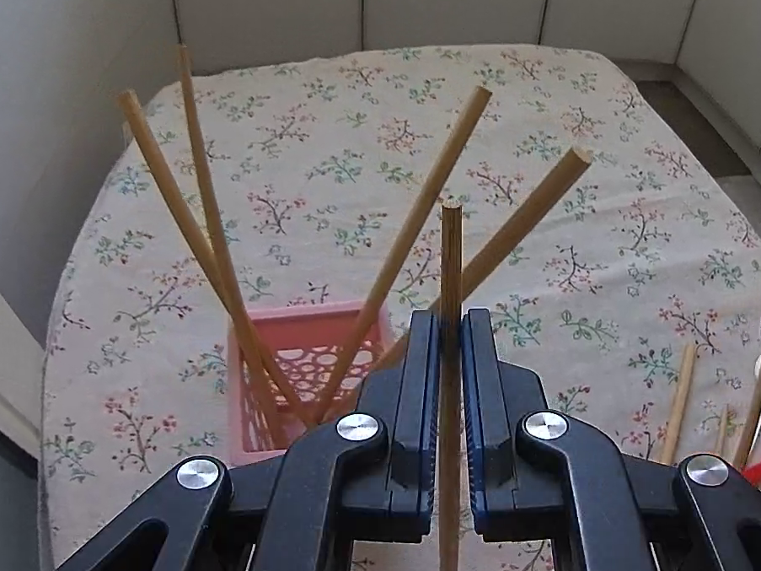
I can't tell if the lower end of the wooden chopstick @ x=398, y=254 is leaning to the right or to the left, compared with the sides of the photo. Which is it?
to the left
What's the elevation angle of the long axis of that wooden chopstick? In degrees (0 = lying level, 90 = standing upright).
51°
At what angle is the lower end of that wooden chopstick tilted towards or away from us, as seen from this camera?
away from us by 18°
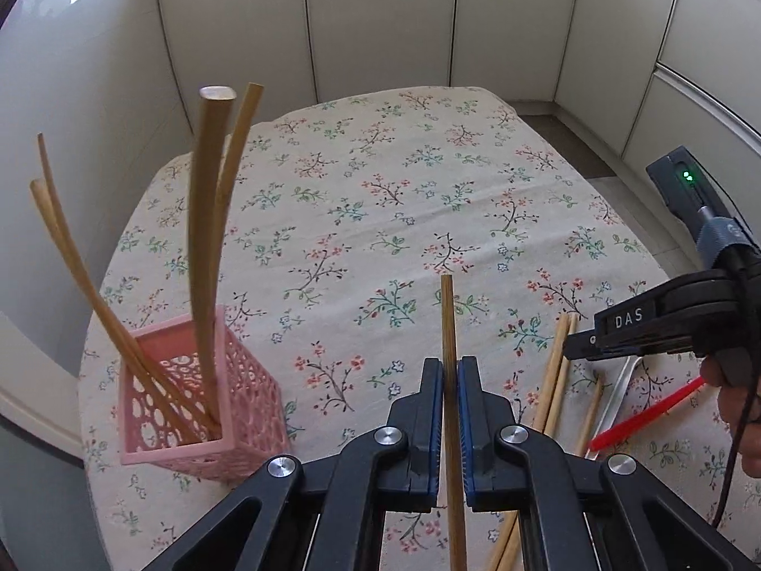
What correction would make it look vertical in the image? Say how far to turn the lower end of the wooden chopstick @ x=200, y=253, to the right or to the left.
0°
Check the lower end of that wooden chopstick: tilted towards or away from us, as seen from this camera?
away from us
